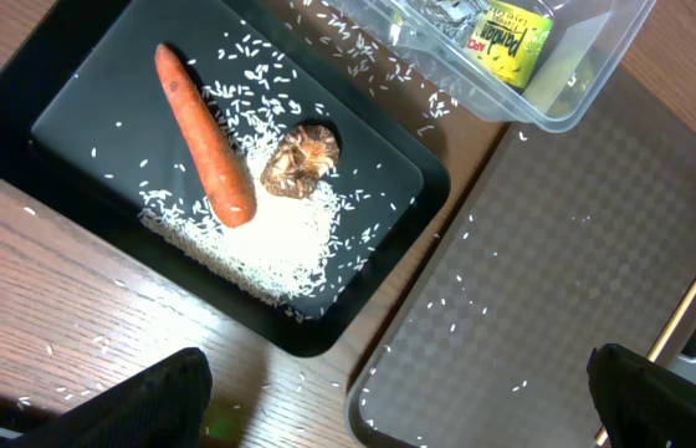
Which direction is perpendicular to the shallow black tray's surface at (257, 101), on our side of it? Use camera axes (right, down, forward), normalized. [0.09, 0.16, -0.98]
